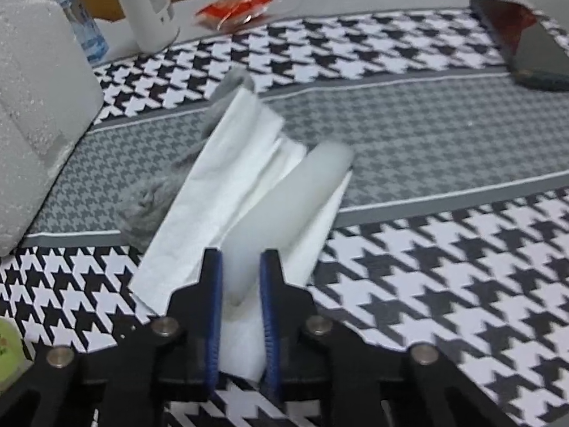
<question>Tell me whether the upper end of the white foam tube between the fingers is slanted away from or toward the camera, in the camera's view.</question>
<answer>Away from the camera.</answer>
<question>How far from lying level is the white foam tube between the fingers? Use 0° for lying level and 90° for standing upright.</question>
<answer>11°.</answer>
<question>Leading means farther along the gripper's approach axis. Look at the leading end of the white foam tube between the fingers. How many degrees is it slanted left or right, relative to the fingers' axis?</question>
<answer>Right by 42°.</answer>
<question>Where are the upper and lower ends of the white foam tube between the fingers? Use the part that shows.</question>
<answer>(x=343, y=142) and (x=212, y=287)</answer>
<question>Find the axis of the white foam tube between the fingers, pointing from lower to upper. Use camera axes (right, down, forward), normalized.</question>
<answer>x=0.55, y=-0.61, z=0.57</answer>
